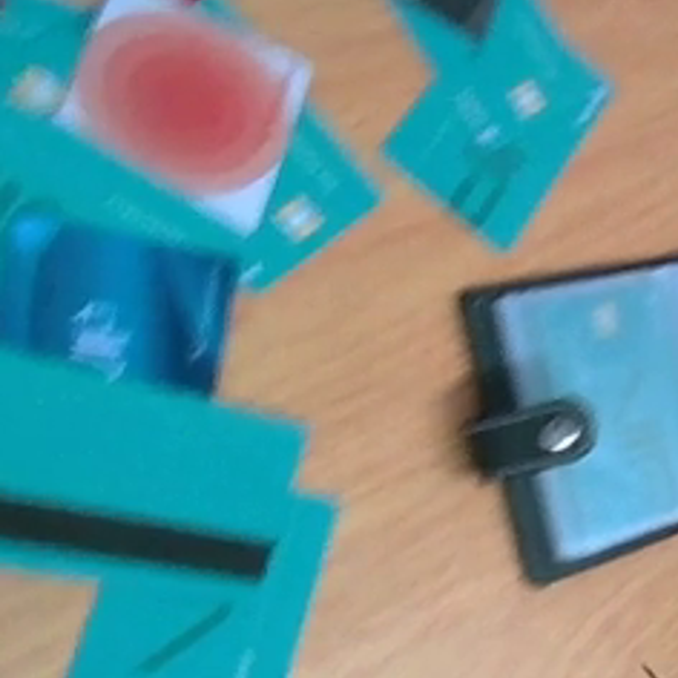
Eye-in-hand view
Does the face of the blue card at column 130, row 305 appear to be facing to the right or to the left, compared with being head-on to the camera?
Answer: to the right
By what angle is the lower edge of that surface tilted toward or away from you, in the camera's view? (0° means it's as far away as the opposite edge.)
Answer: 7° toward me
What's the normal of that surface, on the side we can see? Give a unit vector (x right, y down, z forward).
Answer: [0.35, -0.11, -0.93]
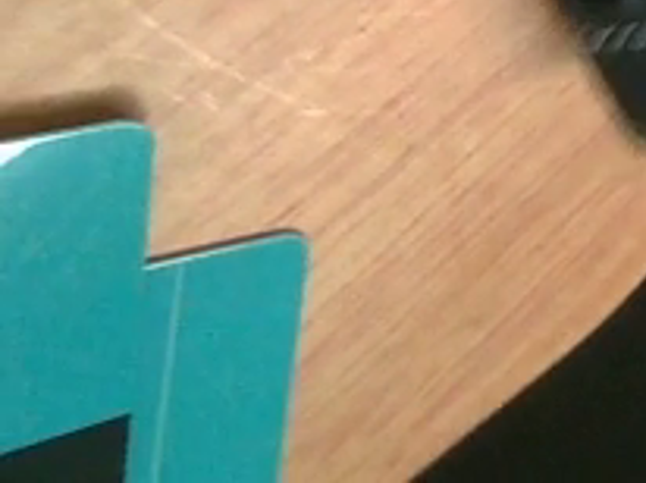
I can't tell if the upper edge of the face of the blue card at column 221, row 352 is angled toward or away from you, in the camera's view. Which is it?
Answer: toward me
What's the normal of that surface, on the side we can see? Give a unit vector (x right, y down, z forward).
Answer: [0.31, 0.57, -0.76]
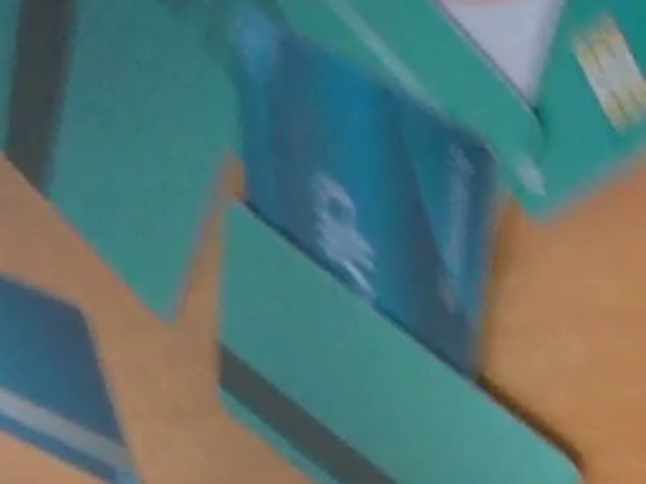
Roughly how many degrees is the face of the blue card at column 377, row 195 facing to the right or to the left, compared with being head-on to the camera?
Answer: 47° to the left
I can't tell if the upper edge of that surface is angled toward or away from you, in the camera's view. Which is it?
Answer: toward me
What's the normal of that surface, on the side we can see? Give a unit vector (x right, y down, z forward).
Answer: [-0.73, 0.30, -0.62]
